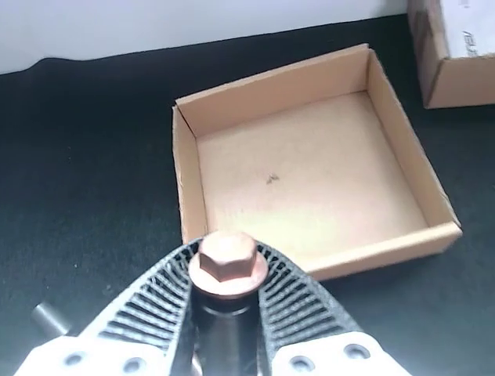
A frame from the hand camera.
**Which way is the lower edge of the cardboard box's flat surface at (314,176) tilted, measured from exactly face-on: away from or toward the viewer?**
toward the viewer

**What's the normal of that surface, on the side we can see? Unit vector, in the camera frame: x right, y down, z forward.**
[-0.25, -0.40, -0.88]

